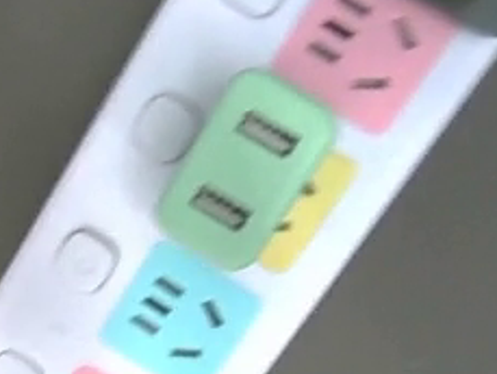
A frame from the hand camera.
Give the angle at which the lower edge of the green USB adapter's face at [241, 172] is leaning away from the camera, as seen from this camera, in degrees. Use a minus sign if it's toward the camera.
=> 1
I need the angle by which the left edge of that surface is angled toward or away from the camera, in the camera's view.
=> 2° away from the camera
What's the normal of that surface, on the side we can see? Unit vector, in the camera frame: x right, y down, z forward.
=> (-0.03, 0.03, -1.00)
